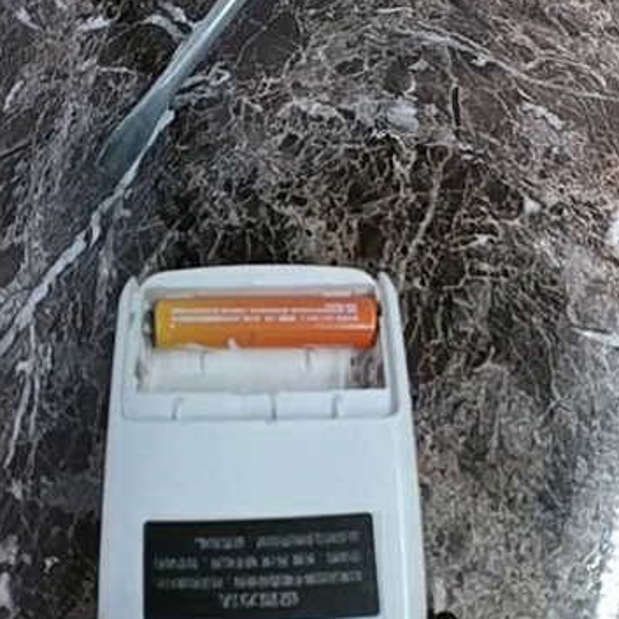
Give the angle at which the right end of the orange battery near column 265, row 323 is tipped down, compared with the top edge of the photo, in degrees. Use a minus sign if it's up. 0
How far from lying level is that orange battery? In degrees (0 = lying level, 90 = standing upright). 7°
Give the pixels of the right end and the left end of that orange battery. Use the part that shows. column 377, row 323 and column 153, row 324
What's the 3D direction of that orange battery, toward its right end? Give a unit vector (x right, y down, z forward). x=1.00, y=-0.01, z=0.04
